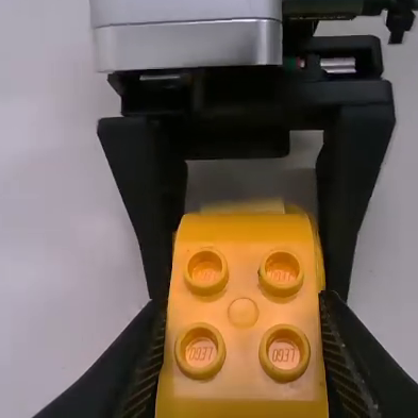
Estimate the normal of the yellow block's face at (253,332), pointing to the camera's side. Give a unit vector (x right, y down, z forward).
[-0.07, -0.54, -0.84]
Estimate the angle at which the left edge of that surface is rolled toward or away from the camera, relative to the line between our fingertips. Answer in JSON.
{"direction": "none", "degrees": 0}
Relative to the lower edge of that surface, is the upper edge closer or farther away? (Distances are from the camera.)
Farther away.
